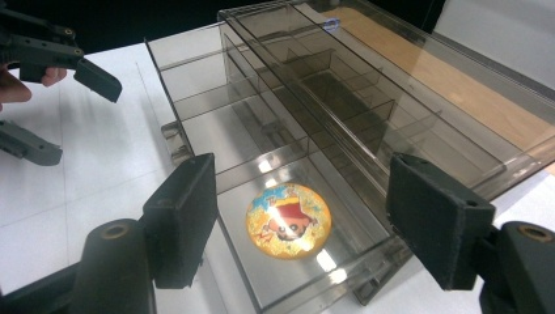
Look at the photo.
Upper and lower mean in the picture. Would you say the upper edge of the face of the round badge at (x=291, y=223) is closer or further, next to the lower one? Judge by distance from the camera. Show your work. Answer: Normal (right, down, forward): [-0.01, -0.61, -0.79]
Result: Further.
